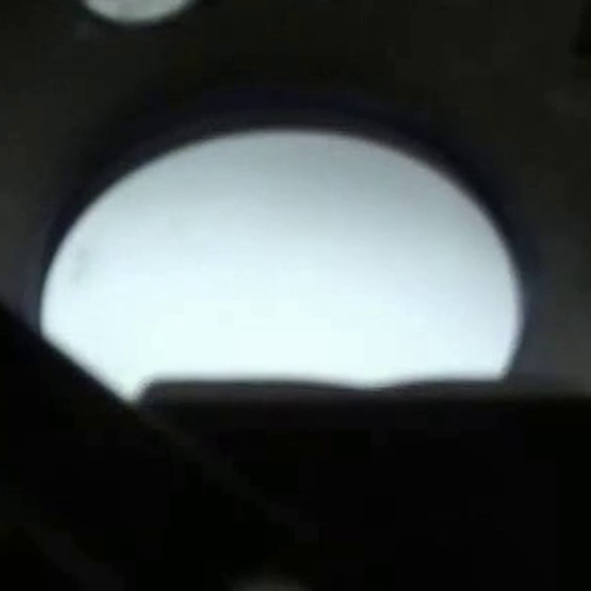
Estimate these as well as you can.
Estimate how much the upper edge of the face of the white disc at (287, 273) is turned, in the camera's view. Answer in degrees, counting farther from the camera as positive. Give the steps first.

Normal (right, down, forward): [0.19, 0.62, -0.76]
Result: -38

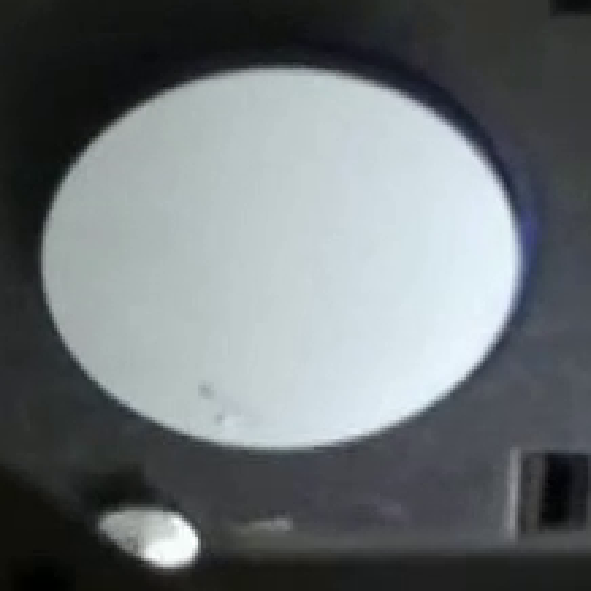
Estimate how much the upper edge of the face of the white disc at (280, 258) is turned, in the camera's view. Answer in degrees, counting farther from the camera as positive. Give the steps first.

Normal (right, down, forward): [0.08, 0.66, -0.75]
Result: -40

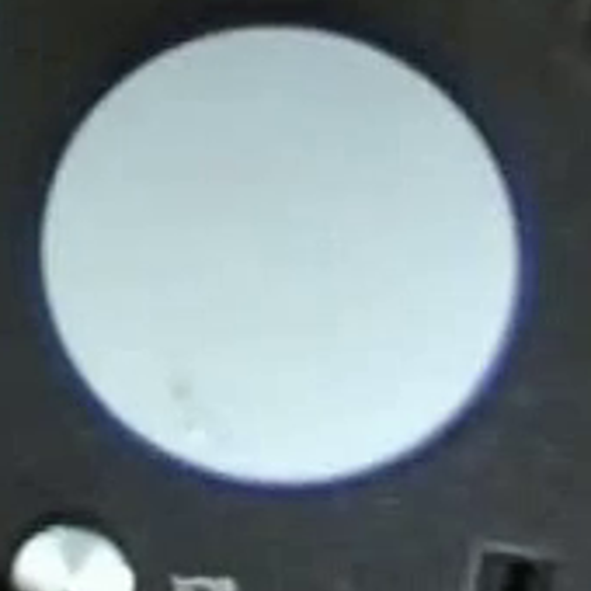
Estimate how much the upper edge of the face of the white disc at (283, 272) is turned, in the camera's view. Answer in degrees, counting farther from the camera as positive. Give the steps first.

Normal (right, down, forward): [0.07, 0.32, -0.94]
Result: -18

